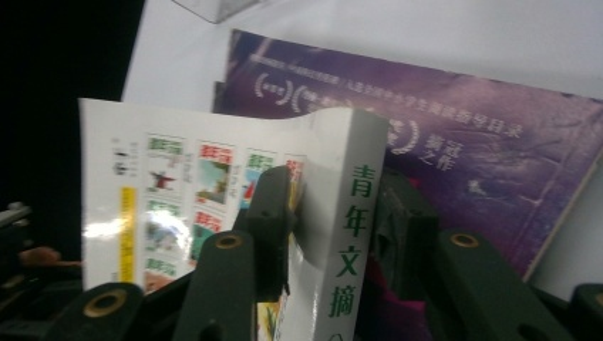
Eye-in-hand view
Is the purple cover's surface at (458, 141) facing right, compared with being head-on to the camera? no
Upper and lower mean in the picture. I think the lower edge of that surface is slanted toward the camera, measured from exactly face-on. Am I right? yes
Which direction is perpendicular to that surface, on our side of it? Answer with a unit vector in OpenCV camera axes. (-0.66, -0.17, -0.73)
